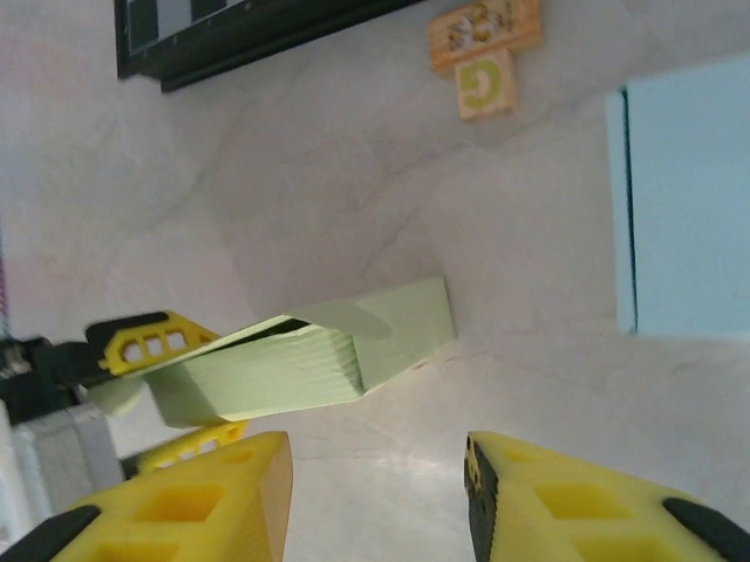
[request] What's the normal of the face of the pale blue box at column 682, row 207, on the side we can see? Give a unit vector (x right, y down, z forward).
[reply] x=-0.55, y=0.06, z=-0.83
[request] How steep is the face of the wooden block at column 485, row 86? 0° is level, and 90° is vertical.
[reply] 1°
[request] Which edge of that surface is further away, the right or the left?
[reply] left
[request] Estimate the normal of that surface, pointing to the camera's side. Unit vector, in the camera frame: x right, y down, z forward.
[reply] x=-0.55, y=0.05, z=-0.83
